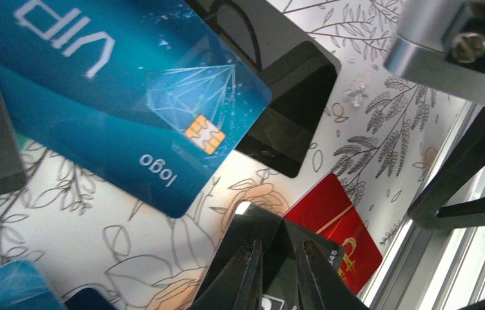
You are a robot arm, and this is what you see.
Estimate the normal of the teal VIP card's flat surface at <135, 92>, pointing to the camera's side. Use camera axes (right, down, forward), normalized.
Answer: x=0.37, y=0.02, z=-0.93
